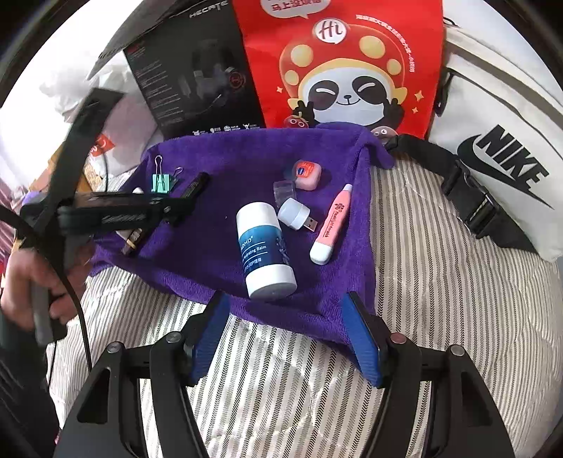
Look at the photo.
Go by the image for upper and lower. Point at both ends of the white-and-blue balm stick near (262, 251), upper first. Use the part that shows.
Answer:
(251, 203) and (274, 300)
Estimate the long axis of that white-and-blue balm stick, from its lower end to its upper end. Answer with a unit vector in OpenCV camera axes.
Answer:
x=-0.24, y=-0.79, z=0.56
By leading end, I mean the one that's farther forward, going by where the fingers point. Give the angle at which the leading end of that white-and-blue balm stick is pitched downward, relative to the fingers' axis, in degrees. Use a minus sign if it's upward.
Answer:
-43
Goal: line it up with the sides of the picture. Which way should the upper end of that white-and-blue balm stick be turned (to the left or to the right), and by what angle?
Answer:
turn it 13° to the right
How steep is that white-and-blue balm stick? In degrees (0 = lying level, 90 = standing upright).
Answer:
2°
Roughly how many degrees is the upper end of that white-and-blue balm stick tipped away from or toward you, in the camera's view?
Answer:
31° away from me
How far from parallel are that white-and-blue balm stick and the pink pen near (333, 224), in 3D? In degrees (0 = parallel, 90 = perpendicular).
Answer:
40°
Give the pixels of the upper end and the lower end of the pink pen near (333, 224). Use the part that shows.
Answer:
(349, 184) and (316, 264)
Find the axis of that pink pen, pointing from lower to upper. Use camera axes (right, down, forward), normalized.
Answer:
x=0.44, y=-0.78, z=0.45
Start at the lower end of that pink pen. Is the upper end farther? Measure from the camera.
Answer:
yes
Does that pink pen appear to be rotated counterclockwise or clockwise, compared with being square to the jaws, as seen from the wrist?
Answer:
clockwise
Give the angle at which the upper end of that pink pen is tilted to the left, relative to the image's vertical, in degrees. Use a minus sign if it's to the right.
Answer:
-22
